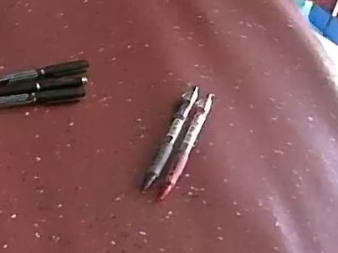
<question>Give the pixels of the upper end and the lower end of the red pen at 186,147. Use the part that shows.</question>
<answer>209,92 and 160,200</answer>
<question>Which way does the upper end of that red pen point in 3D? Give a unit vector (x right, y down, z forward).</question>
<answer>(0.36, -0.65, 0.67)</answer>
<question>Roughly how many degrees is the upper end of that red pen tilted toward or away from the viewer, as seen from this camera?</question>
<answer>away by 41°</answer>
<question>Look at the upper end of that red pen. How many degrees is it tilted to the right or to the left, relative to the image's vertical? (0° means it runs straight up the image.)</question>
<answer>right by 24°</answer>
